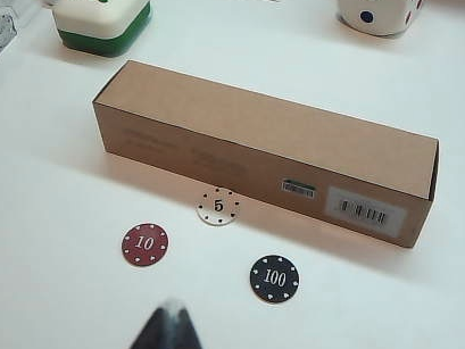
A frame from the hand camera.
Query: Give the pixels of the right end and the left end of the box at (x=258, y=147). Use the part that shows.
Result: (x=432, y=202) and (x=95, y=96)
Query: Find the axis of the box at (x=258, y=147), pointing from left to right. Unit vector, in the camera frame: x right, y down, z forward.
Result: [0.92, 0.31, -0.23]
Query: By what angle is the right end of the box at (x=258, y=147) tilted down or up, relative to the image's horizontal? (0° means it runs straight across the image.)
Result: 17° down
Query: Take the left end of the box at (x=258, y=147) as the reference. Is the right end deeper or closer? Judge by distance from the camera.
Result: Closer
